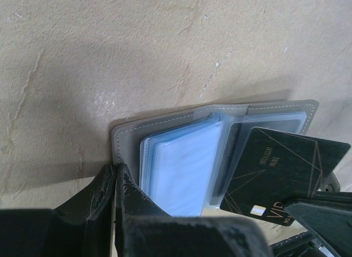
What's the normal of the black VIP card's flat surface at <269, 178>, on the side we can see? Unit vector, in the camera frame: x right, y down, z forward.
[-0.21, 0.30, -0.93]
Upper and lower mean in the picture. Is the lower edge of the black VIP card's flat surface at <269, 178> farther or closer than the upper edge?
farther
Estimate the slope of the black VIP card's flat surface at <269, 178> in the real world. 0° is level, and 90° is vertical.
48°
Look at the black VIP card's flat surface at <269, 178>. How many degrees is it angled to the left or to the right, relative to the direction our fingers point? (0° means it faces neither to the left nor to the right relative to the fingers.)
26° left
